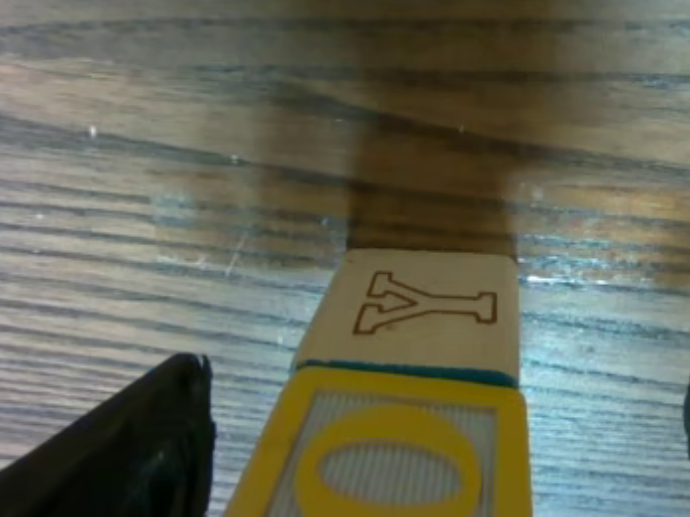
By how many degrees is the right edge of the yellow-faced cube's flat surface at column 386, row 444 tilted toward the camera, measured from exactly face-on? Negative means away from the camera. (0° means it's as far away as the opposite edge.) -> 2
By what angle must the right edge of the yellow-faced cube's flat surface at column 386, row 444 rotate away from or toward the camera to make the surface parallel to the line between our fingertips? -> Turn it 2° toward the camera.
